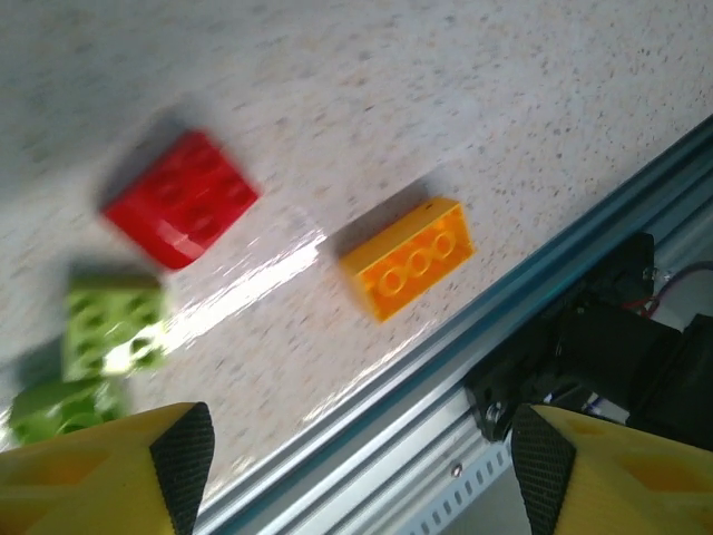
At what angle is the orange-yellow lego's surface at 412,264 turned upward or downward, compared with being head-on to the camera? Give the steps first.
Normal (right, down, forward): x=0.48, y=0.29, z=-0.83
Result: 20 deg downward
